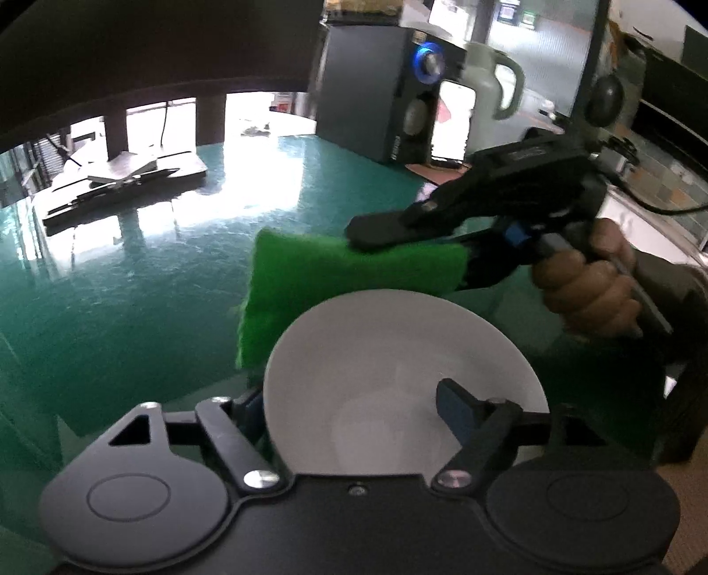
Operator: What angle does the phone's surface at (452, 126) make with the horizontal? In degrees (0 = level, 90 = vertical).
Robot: 82°
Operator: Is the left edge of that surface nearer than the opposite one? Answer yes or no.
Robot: Yes
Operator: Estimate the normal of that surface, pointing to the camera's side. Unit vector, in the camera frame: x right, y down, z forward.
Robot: (0.38, 0.52, -0.77)
